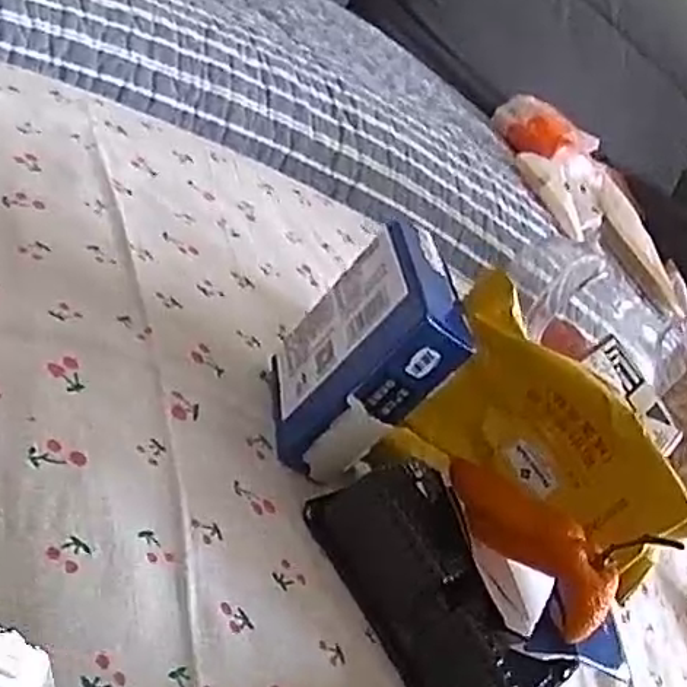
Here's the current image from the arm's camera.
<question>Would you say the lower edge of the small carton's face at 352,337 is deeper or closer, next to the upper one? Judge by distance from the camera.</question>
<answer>closer</answer>
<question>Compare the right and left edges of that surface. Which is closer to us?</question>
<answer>the right edge</answer>
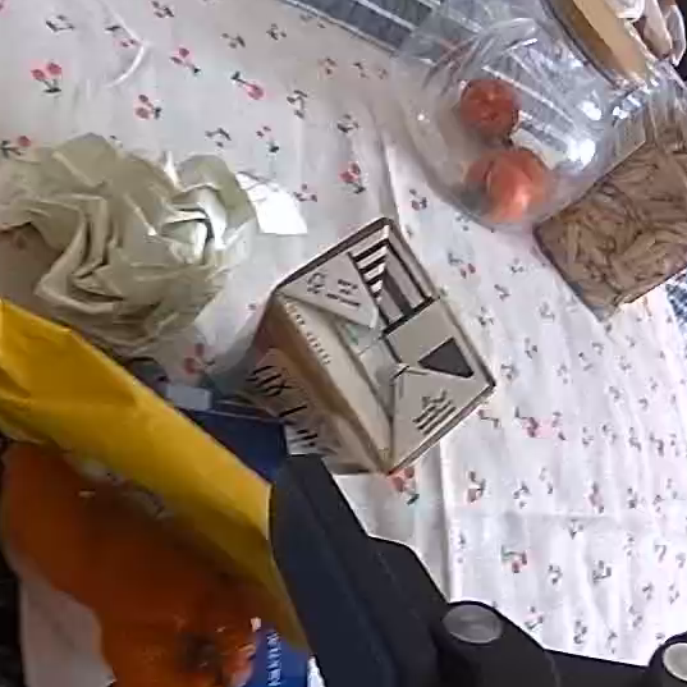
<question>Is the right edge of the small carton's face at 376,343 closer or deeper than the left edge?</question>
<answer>deeper</answer>
